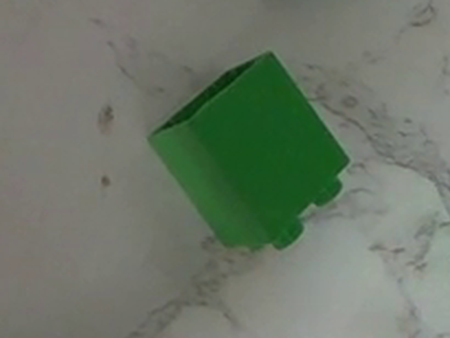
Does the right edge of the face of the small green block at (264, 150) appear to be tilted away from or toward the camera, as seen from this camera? Away
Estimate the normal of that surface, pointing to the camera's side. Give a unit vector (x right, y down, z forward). (0.38, -0.08, -0.92)
